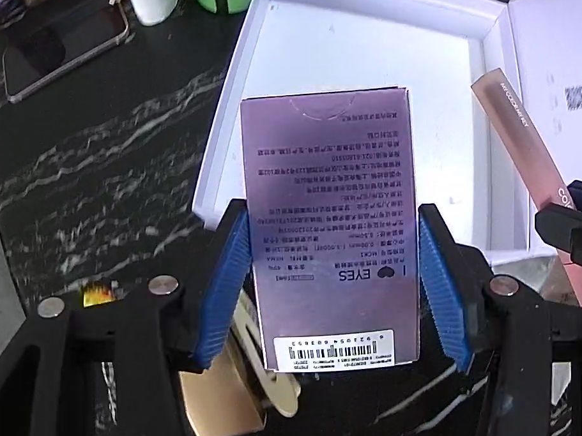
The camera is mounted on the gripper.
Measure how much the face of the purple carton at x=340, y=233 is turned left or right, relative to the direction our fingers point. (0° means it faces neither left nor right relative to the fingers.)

left by 1 degree

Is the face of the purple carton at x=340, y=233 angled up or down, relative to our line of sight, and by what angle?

down by 13 degrees

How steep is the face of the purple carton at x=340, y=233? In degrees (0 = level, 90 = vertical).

21 degrees

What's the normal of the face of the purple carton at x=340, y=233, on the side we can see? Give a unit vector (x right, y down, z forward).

x=-0.09, y=0.18, z=-0.98

